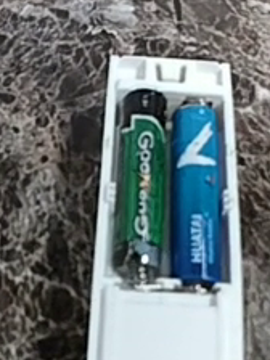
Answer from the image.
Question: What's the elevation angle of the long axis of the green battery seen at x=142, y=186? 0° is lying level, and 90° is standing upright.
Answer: 1 deg

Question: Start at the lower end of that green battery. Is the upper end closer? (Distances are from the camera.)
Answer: nope

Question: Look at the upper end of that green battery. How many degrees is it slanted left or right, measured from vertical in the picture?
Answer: right by 2 deg

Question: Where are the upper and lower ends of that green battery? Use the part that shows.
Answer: x=145, y=90 and x=138, y=282

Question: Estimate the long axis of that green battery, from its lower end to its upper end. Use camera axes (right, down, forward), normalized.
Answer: [0.04, -0.87, 0.48]

